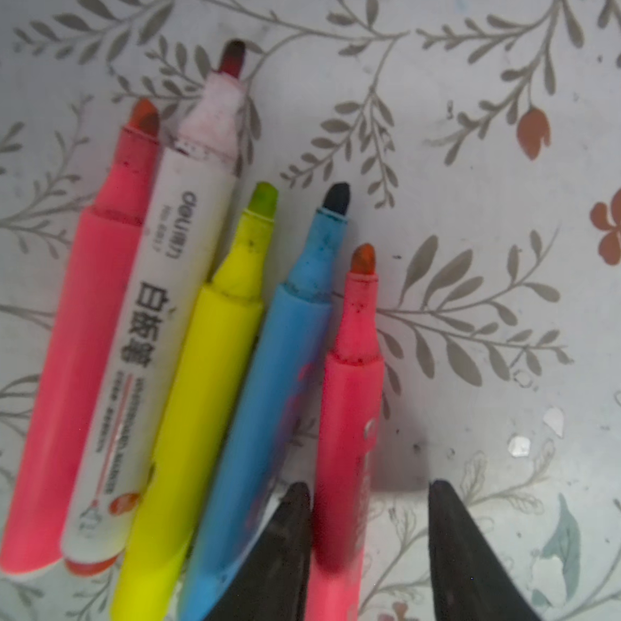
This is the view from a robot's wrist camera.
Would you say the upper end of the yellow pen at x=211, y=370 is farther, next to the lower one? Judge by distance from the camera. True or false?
false
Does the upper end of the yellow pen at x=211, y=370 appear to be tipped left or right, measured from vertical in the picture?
right
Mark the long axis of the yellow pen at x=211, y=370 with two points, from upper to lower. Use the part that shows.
x=268, y=183 and x=135, y=620
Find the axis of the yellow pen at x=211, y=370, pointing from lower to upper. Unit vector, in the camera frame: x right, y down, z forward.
(0.32, -0.92, -0.24)
